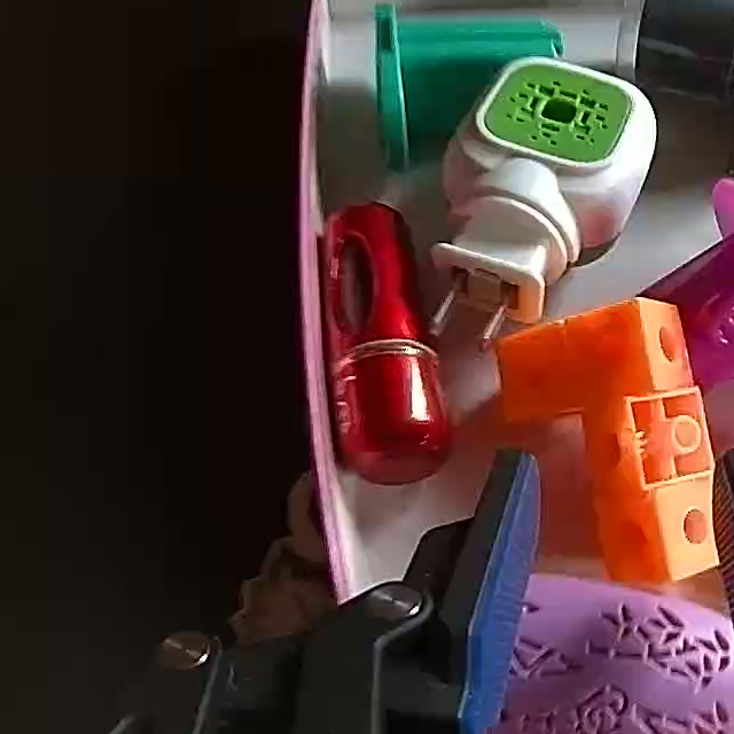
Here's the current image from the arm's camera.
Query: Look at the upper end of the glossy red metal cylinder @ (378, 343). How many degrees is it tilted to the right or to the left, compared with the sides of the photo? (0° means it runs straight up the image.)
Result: To the left by 7°.
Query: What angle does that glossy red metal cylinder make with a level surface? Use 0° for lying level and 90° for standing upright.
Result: 1°.
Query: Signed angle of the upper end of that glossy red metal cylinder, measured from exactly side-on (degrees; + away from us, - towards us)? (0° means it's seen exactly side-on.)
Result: 34
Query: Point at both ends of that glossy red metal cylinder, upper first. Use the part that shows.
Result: (364, 202) and (400, 483)
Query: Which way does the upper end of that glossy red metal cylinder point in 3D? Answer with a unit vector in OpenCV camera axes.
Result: (-0.10, -0.85, 0.52)
